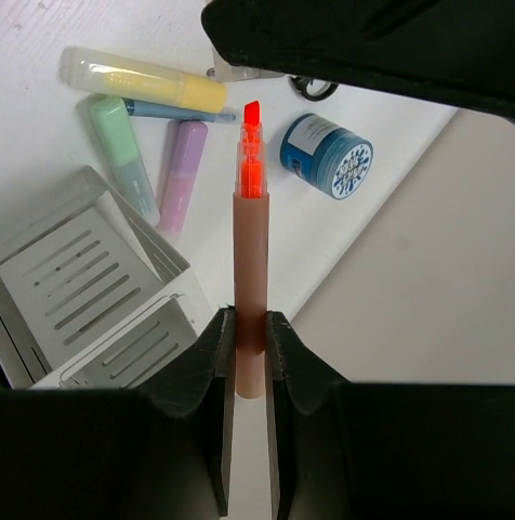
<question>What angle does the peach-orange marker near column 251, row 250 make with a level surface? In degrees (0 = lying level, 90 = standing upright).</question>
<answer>18 degrees</answer>
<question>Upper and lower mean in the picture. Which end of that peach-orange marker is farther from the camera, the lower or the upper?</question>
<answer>lower</answer>
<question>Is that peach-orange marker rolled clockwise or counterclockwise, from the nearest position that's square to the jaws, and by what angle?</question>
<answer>1 degree clockwise</answer>
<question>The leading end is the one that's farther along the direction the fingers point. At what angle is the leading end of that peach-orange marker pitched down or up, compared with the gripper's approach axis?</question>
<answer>62 degrees up</answer>
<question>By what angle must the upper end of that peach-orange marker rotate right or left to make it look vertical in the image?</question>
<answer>0 degrees</answer>
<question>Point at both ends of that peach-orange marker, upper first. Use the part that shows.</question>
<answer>column 252, row 101 and column 250, row 398</answer>
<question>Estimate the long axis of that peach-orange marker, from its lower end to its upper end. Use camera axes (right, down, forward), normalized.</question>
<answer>x=0.01, y=-0.93, z=-0.37</answer>
